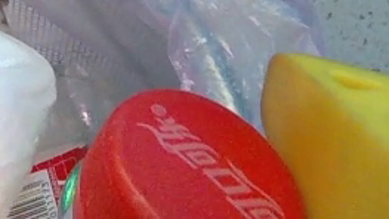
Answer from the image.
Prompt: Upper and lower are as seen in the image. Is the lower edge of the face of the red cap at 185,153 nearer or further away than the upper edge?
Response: nearer

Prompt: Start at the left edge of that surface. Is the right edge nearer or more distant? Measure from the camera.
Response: more distant

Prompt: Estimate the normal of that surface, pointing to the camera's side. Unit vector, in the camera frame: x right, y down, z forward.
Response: x=0.23, y=-0.76, z=-0.61

